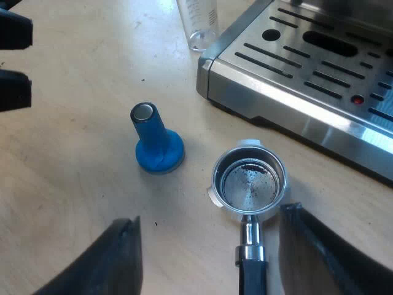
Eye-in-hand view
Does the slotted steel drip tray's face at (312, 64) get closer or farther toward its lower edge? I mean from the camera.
closer
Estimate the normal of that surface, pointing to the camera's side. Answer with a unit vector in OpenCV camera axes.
(-0.15, -0.56, -0.82)
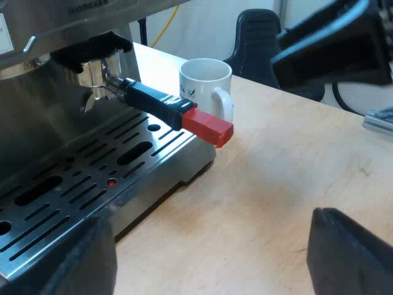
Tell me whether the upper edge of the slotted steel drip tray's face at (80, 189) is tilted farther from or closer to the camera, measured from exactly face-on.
farther
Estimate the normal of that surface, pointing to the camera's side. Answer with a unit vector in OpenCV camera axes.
(0.02, -0.80, -0.60)
